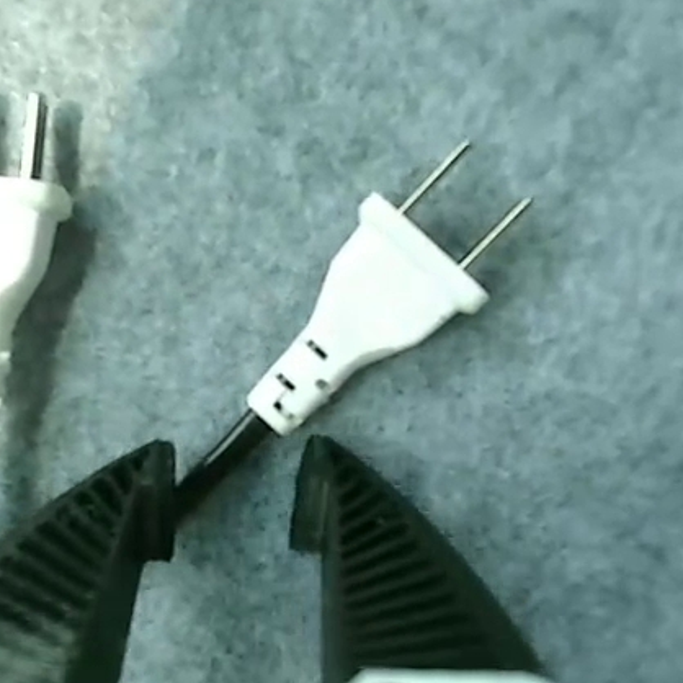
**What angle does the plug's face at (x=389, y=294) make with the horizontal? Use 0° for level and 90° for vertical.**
15°

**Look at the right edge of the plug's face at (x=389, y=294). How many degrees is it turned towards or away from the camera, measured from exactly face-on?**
4° towards

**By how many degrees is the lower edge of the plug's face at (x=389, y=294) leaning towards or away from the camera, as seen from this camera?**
7° away

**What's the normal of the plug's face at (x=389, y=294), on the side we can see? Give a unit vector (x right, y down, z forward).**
(-0.13, 0.18, -0.97)

